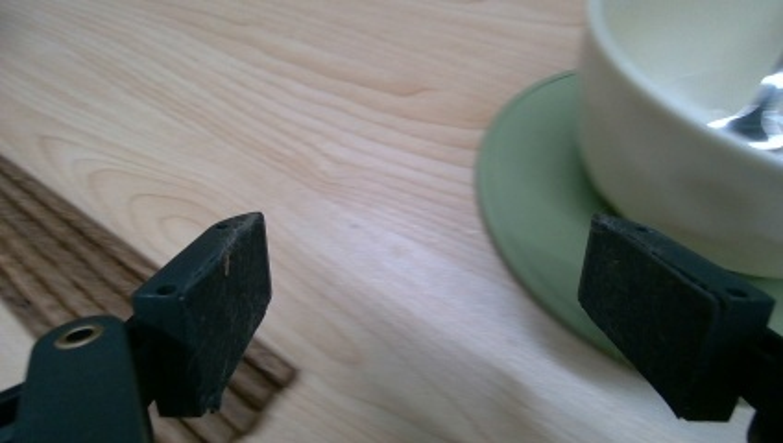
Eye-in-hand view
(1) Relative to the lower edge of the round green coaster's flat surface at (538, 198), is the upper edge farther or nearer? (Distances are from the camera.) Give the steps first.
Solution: Normal (right, down, forward): (-0.06, -0.57, -0.82)
Result: farther
